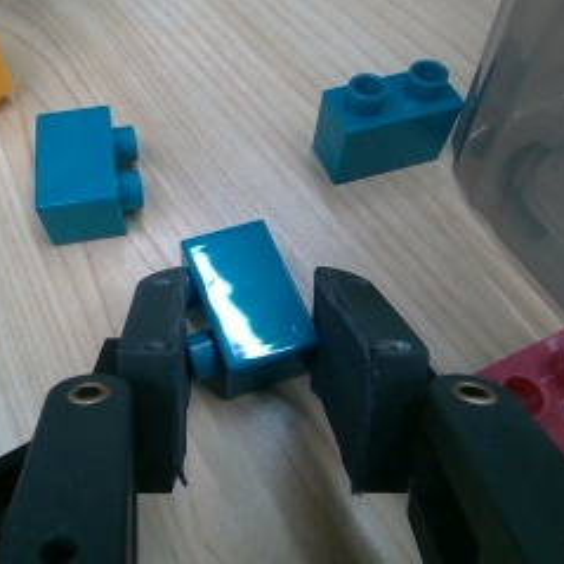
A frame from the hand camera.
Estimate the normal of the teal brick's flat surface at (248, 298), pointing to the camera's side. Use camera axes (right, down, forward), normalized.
x=0.10, y=-0.55, z=-0.83

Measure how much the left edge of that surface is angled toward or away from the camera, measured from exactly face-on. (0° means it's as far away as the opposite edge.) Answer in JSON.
{"direction": "toward", "degrees": 3}

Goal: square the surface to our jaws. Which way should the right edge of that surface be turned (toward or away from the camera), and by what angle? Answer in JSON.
{"turn": "away", "degrees": 2}

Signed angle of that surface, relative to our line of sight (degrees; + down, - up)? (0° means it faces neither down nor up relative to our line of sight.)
-31

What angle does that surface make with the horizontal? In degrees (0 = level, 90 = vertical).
3 degrees

